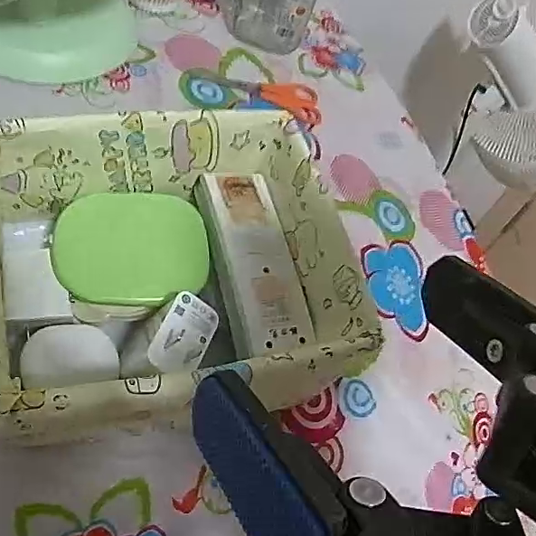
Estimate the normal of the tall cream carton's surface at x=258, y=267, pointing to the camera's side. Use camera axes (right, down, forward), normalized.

[0.43, -0.48, -0.77]

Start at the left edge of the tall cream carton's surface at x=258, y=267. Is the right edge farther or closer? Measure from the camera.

Farther.

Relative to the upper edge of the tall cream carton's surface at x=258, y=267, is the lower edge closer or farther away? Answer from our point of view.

Closer.

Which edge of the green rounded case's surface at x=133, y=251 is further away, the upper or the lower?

Upper.

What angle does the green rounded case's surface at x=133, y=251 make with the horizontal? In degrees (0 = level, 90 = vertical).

5 deg.

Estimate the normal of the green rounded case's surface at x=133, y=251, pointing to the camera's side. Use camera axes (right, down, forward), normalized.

[0.32, -0.45, -0.83]

